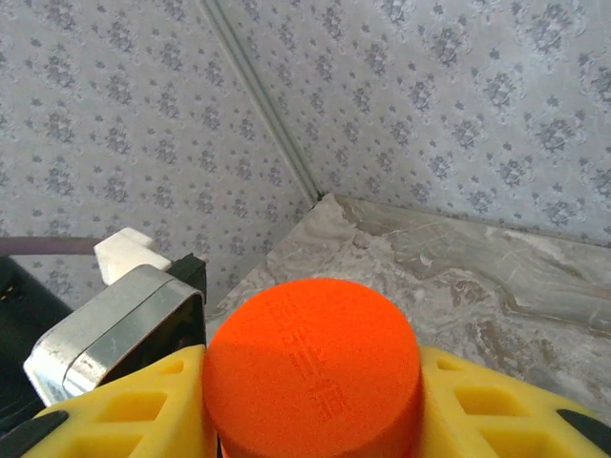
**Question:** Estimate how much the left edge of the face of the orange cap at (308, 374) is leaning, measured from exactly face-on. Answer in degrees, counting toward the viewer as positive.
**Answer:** -5

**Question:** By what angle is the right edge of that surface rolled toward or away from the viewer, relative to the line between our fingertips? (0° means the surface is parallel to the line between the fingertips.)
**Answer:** toward by 3°

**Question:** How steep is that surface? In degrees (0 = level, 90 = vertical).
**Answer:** 21°

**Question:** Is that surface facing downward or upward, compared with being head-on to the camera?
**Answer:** up

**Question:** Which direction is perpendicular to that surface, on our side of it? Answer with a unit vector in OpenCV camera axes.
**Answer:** x=-0.08, y=-0.78, z=-0.62

